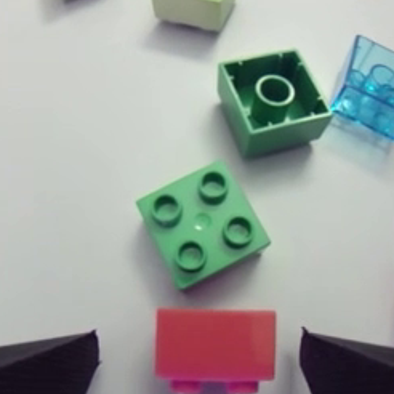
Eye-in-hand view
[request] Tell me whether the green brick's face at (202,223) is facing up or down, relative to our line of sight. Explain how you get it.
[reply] Normal (right, down, forward): (0.02, -0.32, -0.95)
Result: Up
